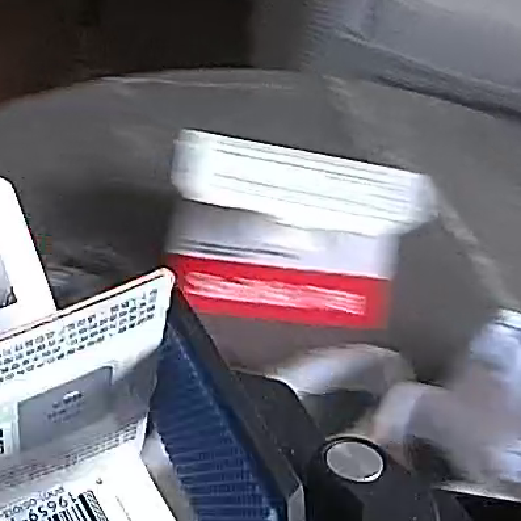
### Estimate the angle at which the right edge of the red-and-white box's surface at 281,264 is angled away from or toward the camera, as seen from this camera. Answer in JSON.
{"direction": "away", "degrees": 15}

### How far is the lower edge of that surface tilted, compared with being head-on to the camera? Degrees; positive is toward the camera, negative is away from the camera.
-2

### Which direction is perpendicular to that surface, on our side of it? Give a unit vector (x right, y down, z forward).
(0.23, 0.03, -0.97)

